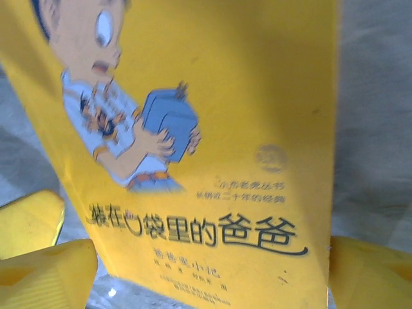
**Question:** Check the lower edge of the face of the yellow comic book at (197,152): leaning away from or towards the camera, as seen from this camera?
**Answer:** away from the camera

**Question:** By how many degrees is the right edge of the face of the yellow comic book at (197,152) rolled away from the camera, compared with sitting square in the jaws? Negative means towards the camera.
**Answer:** -26

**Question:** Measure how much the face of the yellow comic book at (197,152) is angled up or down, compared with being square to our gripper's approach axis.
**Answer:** 3° down

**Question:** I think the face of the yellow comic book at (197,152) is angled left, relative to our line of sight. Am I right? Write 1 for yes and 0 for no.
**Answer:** 1

